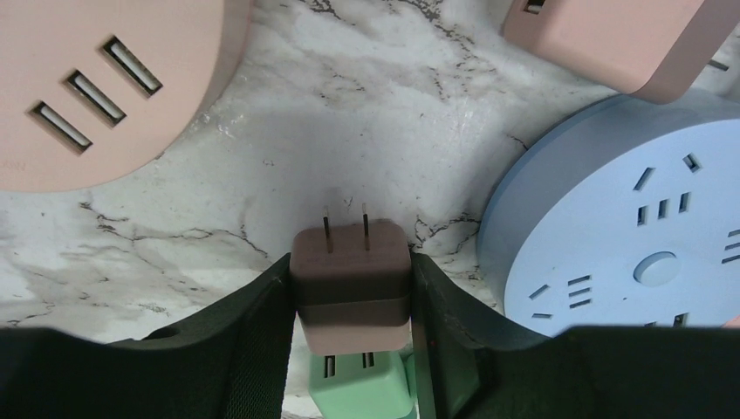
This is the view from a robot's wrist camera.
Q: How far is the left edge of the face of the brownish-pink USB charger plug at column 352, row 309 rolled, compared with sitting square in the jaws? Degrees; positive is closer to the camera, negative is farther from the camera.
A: 3
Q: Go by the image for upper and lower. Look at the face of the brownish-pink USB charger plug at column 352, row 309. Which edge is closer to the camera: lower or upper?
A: the upper edge
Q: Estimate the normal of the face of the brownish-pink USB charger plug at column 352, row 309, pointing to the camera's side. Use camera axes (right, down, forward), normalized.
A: [0.06, 0.54, -0.84]
